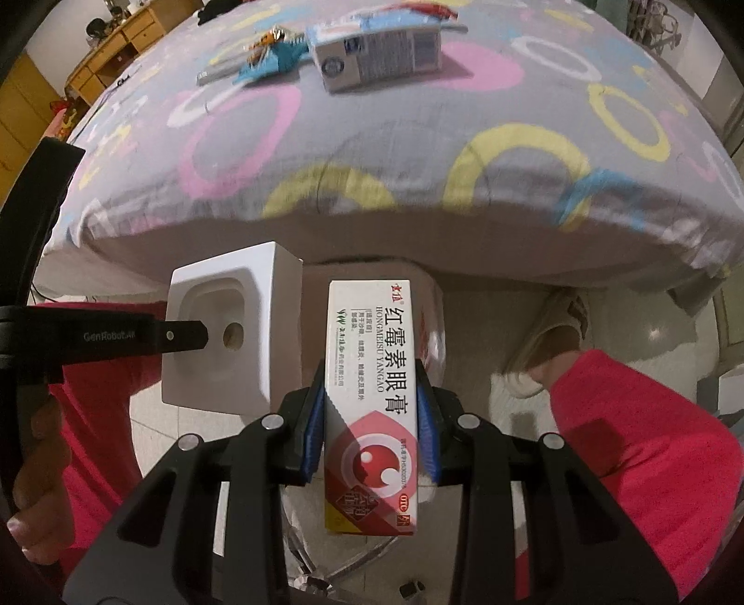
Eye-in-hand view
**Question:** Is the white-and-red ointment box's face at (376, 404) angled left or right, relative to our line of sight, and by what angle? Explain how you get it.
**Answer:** Normal (right, down, forward): (-0.04, -0.43, -0.90)
Result: 2 deg left

